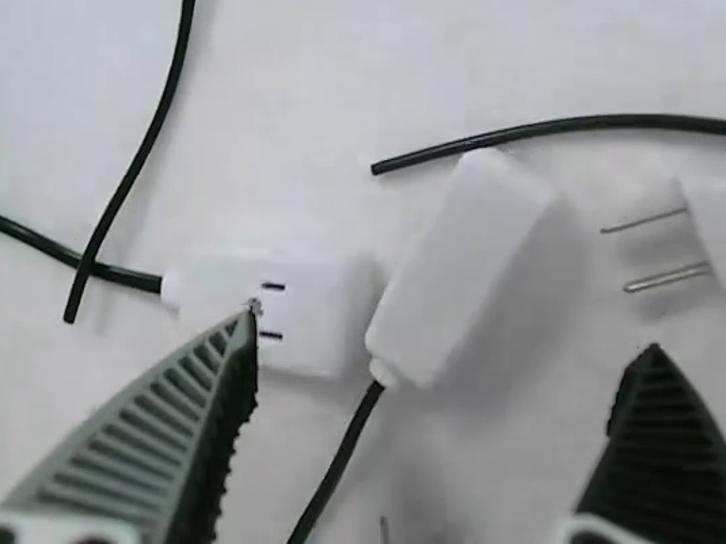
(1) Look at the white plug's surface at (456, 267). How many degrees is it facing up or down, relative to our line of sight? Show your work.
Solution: Normal (right, down, forward): (-0.20, 0.20, -0.96)
Result: Down by 11°.
